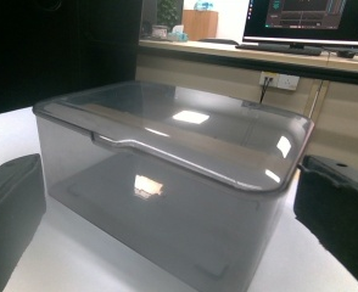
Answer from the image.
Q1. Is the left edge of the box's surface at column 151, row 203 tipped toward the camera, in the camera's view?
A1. No.

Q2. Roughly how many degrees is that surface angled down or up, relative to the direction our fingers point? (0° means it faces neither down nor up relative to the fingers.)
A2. 6° down.

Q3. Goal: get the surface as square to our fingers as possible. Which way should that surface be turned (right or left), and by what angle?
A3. Turn it 37° right.

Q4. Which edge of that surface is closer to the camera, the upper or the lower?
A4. Upper.

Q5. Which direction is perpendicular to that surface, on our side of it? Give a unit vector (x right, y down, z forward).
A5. x=-0.50, y=0.33, z=-0.80

